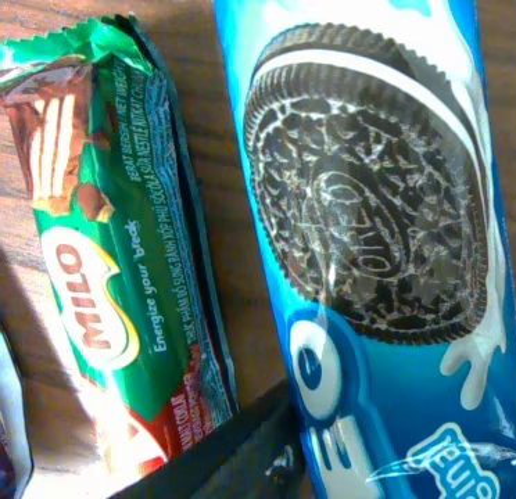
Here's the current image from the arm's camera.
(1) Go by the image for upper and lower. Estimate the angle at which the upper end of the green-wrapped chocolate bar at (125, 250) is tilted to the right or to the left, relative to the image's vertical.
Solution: 15 degrees left
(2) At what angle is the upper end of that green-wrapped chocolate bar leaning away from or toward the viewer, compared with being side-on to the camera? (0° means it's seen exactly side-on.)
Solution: 3 degrees away
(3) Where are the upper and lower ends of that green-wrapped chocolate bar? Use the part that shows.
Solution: (61, 12) and (182, 460)
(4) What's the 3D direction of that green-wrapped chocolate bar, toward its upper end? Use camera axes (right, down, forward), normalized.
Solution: (-0.22, -0.98, 0.00)
